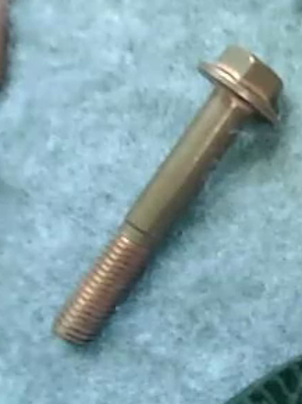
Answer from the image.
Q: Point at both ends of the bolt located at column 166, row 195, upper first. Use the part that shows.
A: column 259, row 58 and column 68, row 340
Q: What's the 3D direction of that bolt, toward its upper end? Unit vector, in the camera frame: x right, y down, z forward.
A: x=0.54, y=-0.83, z=-0.15
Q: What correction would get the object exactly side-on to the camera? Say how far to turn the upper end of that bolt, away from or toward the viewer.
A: Turn it away from the viewer by 8 deg.
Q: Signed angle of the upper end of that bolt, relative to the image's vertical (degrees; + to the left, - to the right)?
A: -34
